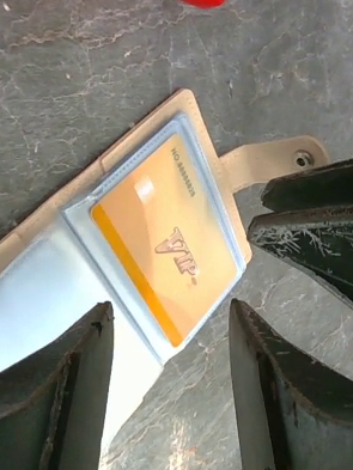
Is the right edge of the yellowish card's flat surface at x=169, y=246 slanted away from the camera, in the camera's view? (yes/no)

Yes.

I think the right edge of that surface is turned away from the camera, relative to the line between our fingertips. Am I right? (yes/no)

Yes.

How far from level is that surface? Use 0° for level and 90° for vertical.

2°.

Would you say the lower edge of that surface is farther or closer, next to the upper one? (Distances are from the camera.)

Farther.

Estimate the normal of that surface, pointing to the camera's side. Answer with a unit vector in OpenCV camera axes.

(0.72, 0.14, -0.68)

